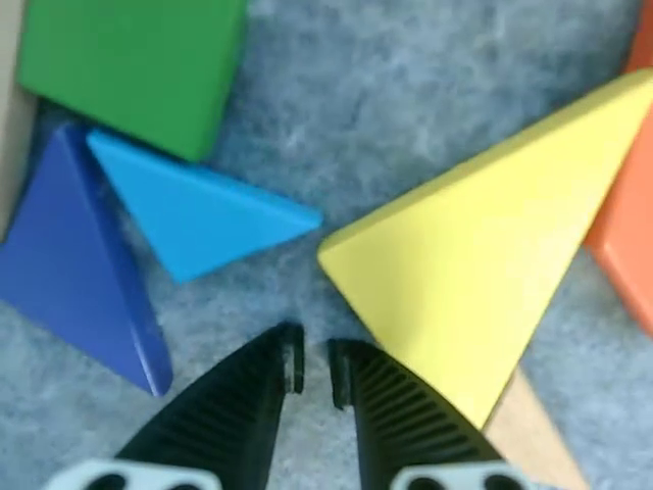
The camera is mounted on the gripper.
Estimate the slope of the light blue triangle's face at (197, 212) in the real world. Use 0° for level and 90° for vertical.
1 degree
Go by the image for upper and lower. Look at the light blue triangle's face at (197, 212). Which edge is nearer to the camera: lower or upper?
the upper edge
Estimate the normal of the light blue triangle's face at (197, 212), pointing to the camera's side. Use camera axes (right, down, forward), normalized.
x=-0.06, y=0.41, z=-0.91
